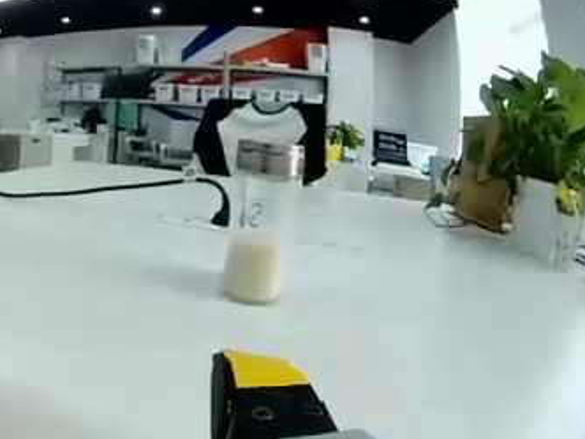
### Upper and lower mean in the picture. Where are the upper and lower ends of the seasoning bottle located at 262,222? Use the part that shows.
271,142 and 248,302

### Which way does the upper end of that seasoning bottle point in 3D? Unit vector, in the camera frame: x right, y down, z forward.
(0.15, -0.96, -0.22)

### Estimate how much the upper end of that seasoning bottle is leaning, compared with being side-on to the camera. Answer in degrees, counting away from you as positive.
-14

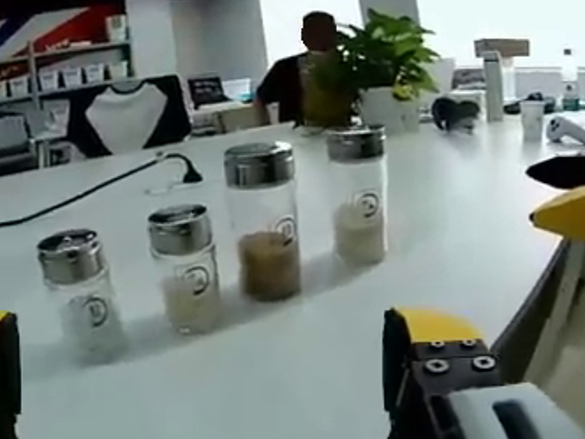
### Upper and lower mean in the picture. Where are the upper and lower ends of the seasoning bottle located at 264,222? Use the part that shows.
254,143 and 272,300

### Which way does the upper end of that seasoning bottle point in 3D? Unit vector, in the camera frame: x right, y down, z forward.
(-0.09, -0.94, -0.32)

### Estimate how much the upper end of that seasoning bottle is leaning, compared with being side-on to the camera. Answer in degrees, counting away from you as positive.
-20

